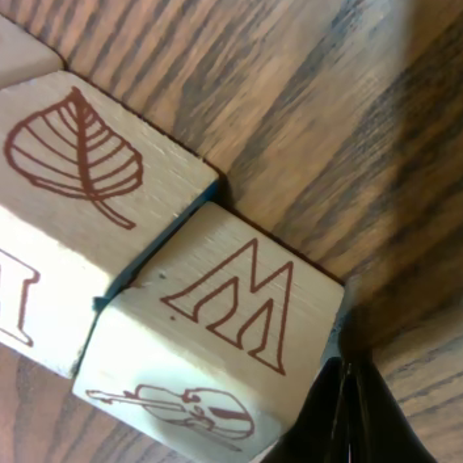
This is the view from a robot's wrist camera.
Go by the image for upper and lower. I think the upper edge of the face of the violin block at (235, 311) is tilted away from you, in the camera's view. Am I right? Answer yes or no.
Yes
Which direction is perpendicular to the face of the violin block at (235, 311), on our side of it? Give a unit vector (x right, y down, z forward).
x=0.32, y=-0.55, z=-0.77
